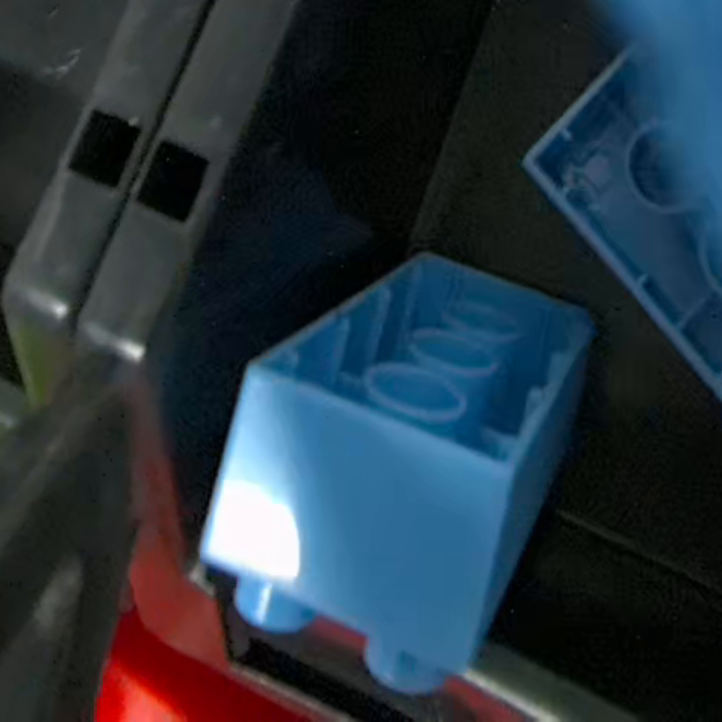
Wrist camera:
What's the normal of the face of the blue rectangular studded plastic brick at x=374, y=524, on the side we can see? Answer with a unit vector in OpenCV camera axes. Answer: [-0.29, 0.06, -0.96]
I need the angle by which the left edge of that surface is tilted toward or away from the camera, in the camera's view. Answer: Away from the camera by 16°
